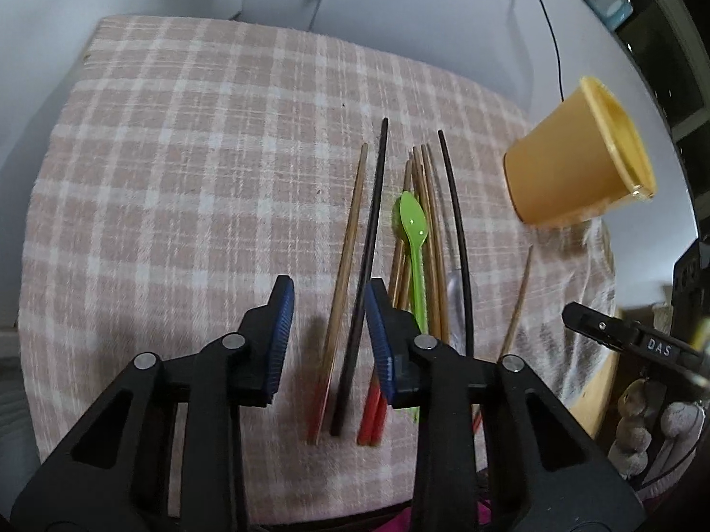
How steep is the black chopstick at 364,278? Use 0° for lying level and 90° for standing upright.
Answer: 1°.
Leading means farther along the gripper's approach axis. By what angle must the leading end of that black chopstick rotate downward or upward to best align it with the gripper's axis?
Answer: Turn it down by 53°.
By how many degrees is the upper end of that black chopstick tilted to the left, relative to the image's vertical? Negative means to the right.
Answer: -9
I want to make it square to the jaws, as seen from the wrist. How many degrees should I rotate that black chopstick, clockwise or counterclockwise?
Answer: Turn it CCW by 13°.
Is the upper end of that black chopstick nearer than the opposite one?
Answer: No.
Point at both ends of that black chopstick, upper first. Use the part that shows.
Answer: 385,117 and 333,436
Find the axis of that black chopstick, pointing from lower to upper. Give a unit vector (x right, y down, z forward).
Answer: [0.16, -0.97, 0.20]
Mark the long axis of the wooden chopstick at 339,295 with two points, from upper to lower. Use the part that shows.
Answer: 364,142 and 310,444
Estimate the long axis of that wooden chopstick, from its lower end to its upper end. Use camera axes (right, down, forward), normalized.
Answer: [0.15, -0.96, 0.24]
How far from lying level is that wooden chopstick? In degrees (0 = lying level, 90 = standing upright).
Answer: 1°.
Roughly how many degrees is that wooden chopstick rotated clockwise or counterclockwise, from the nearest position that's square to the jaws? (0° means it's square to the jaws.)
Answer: CW by 13°.
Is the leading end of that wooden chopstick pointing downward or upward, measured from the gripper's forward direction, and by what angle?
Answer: Up by 51°.
